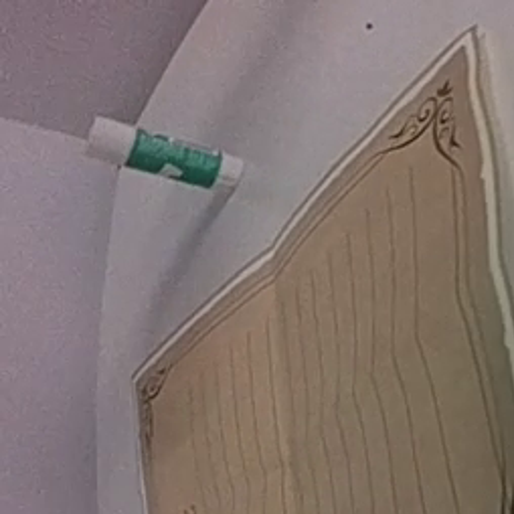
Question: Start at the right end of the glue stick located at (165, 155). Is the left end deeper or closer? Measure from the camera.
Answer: Closer.

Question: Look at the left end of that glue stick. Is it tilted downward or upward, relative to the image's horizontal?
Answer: Upward.

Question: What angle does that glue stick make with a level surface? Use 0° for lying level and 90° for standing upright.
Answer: 88°.

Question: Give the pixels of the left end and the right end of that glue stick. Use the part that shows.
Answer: (88, 135) and (240, 176)

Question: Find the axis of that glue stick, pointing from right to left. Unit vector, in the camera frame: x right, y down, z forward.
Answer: (-0.89, -0.22, -0.39)

